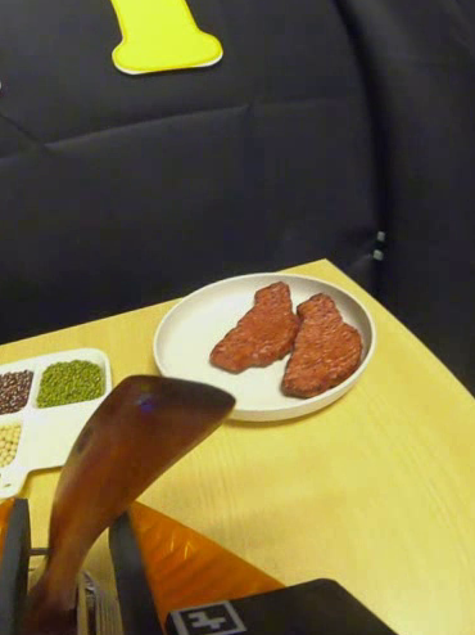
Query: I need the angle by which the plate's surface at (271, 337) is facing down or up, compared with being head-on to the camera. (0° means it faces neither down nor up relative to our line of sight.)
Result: up by 48°
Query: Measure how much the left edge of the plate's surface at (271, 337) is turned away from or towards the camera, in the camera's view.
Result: away by 12°
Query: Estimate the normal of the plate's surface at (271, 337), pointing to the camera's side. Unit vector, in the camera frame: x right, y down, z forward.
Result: [-0.20, -0.77, -0.60]
